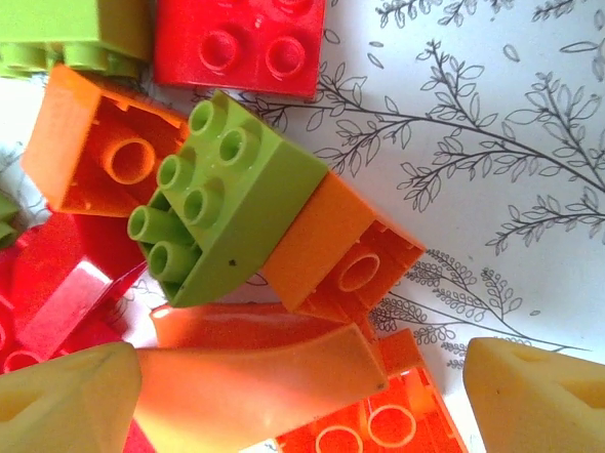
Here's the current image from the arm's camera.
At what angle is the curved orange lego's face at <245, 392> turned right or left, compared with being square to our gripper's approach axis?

right by 1 degree

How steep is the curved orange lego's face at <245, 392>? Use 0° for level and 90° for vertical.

8 degrees

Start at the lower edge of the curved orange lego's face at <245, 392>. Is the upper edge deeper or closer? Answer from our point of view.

closer

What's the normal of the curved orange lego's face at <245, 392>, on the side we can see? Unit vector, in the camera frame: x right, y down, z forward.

x=0.03, y=0.33, z=-0.94

